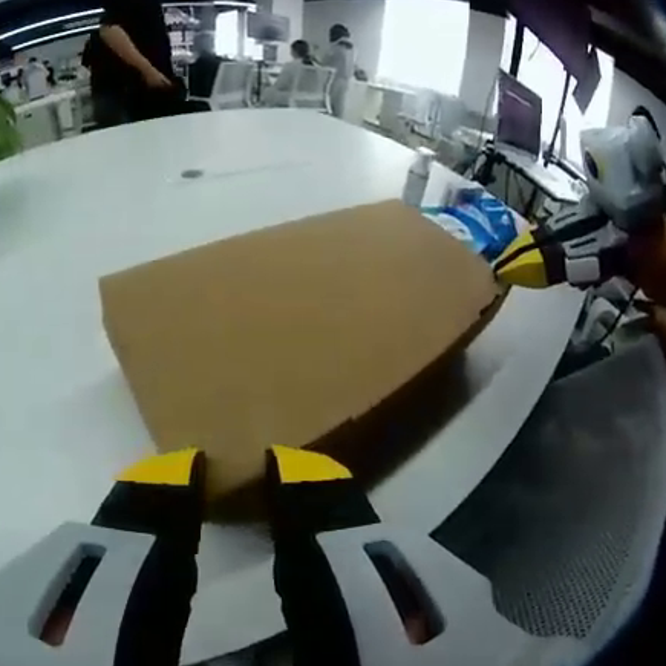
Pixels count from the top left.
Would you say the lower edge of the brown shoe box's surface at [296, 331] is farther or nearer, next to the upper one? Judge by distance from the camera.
nearer

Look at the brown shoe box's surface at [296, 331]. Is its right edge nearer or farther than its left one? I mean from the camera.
farther

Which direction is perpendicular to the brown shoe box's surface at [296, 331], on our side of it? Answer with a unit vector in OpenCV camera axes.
x=0.24, y=-0.66, z=-0.72

